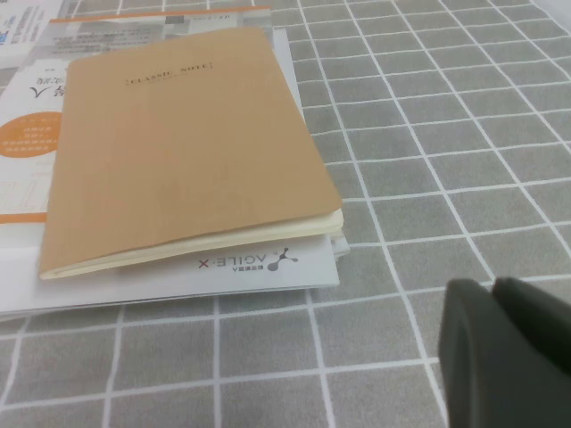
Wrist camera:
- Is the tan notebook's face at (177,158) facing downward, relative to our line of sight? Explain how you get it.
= Normal (right, down, forward): x=-0.09, y=-0.72, z=-0.69
Result: No
